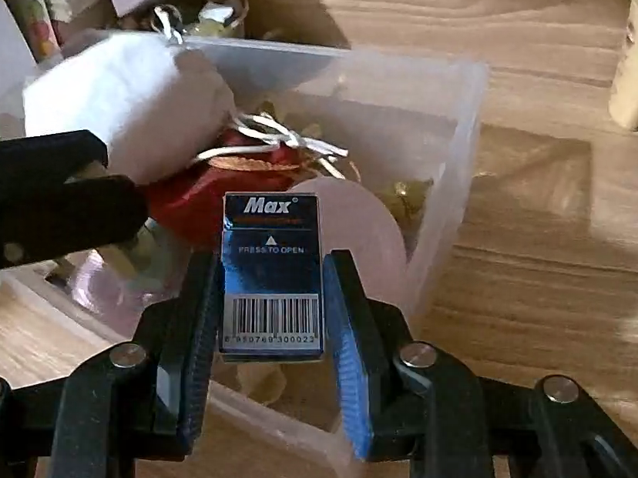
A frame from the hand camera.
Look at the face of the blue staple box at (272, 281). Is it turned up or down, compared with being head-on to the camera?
Up.
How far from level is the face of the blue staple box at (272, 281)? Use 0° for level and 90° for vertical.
14°.
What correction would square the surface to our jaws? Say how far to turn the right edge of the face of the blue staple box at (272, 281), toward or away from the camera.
Turn it 1° away from the camera.
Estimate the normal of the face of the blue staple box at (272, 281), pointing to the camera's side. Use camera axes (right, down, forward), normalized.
[0.08, -0.46, -0.89]
